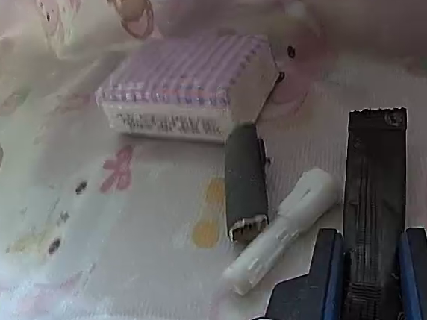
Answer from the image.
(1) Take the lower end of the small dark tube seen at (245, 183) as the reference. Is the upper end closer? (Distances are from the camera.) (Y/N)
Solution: N
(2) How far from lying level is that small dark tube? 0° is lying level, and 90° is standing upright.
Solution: 4 degrees
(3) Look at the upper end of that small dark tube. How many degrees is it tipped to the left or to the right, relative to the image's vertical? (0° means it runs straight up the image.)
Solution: 1 degree left
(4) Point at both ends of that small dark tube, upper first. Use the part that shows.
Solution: (244, 122) and (247, 243)
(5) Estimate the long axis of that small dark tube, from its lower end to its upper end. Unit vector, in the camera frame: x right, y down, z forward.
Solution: [0.05, -0.71, 0.70]
